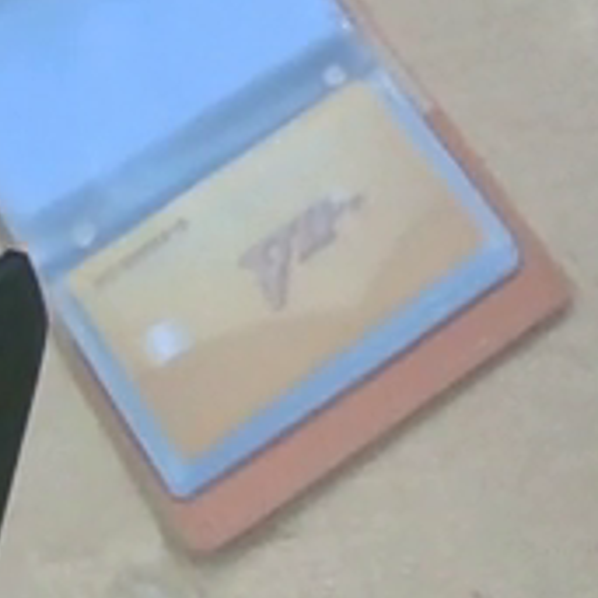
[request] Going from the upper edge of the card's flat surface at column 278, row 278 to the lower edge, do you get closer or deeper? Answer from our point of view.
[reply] Closer.
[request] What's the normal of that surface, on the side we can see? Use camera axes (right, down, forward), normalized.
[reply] (-0.10, -0.29, -0.95)
